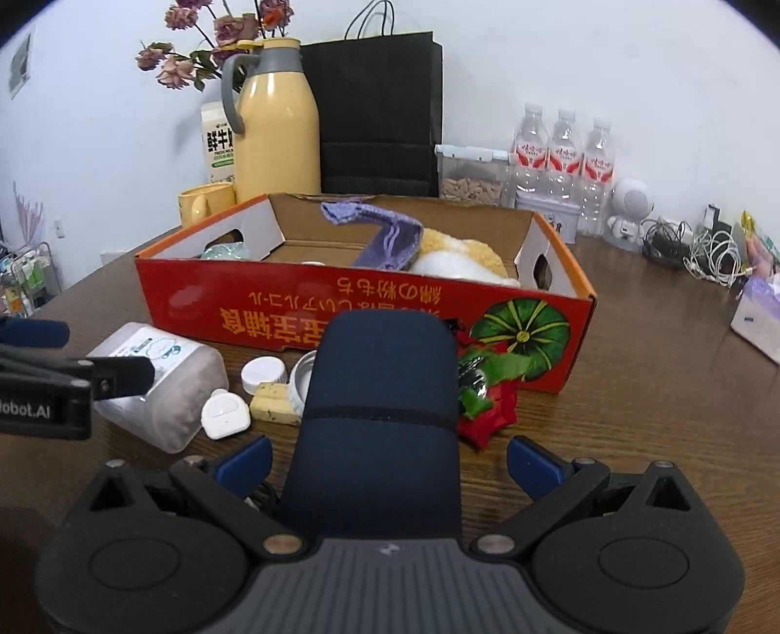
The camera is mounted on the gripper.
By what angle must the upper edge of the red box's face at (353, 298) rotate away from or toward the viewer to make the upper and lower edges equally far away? Turn it away from the viewer by 30 degrees
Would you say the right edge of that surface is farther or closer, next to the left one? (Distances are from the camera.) Closer
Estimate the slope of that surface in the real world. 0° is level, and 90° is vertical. 87 degrees
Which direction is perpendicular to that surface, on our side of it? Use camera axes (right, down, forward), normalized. (-0.21, 0.52, -0.83)
